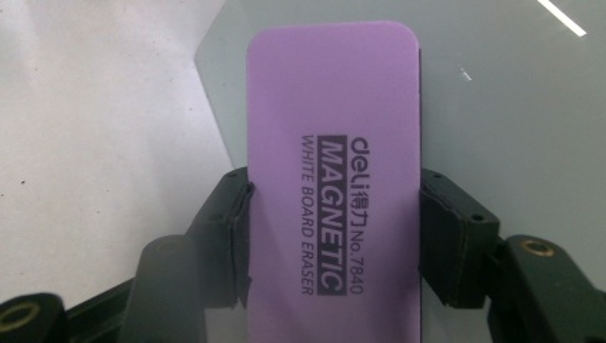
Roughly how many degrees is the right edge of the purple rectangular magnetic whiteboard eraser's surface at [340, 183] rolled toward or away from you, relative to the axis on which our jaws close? 5 degrees toward me
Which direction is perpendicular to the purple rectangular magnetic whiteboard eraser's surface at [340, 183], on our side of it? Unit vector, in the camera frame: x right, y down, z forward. x=-0.08, y=-0.03, z=-1.00
